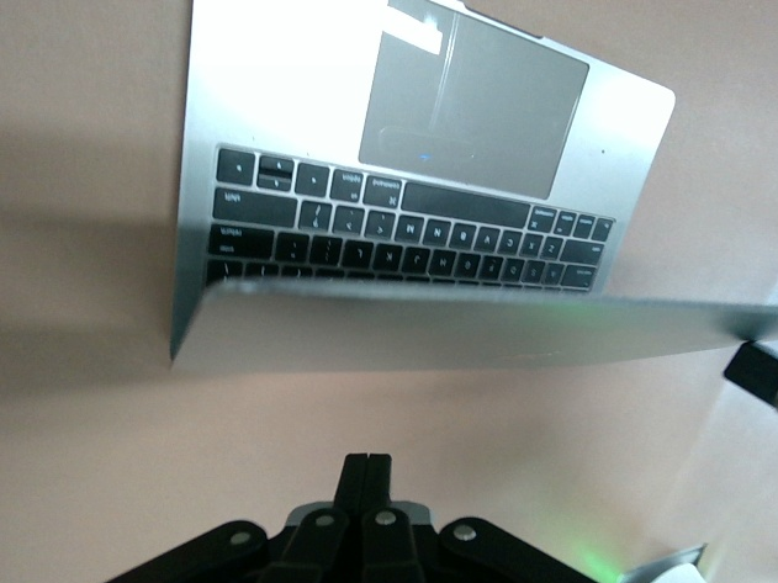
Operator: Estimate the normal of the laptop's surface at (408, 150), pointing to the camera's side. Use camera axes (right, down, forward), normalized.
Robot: [0.39, 0.38, -0.84]
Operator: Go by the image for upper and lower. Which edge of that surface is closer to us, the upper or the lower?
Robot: The upper edge.
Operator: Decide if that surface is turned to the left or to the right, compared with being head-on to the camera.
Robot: To the right.
